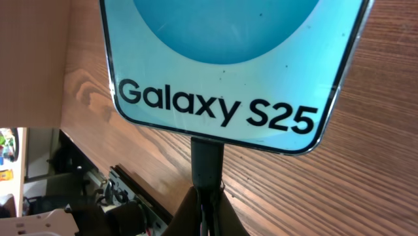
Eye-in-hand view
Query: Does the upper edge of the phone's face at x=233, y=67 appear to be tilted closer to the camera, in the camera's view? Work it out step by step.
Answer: Normal (right, down, forward): (-0.24, 0.39, -0.89)
Result: Yes.
